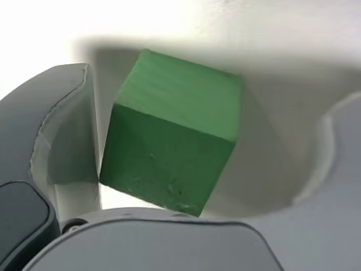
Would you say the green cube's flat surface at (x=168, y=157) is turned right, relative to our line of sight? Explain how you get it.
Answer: Normal (right, down, forward): (-0.09, 0.55, -0.83)
Result: no
